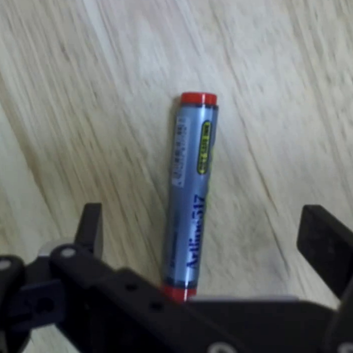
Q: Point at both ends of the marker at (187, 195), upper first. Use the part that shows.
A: (195, 92) and (180, 301)
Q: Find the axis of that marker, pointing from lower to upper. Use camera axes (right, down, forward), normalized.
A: x=0.07, y=-0.99, z=-0.14
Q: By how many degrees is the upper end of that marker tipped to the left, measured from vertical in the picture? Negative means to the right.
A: -4
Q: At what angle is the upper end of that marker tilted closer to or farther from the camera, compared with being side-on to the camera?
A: closer to the camera by 12 degrees
